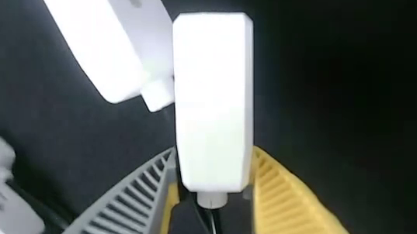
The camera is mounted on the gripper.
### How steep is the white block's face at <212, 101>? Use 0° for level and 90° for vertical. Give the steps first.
Normal (right, down, forward): x=-0.11, y=0.22, z=-0.97
Up: x=-0.32, y=0.06, z=-0.94
Result: 15°

